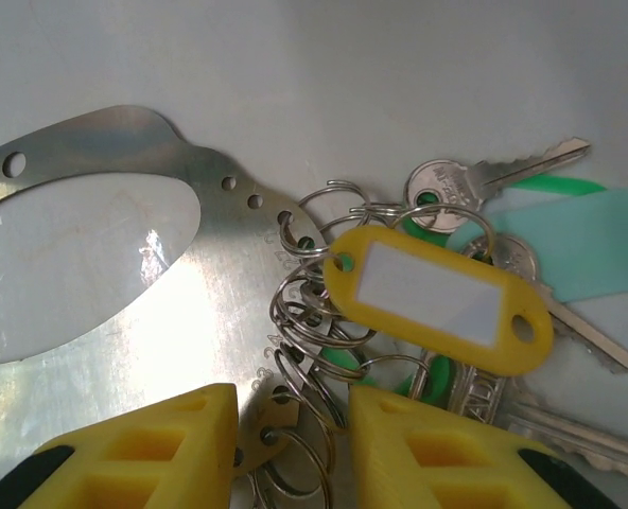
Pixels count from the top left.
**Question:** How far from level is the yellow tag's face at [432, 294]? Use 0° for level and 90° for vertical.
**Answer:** 15°

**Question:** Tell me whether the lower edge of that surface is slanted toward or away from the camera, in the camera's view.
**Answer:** Toward the camera

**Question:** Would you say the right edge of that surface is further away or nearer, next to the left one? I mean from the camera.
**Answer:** Further away

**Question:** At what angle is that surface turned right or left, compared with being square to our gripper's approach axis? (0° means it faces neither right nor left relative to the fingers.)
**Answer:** 3° right

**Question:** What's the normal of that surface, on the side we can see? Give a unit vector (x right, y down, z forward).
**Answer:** x=0.09, y=-0.27, z=-0.96

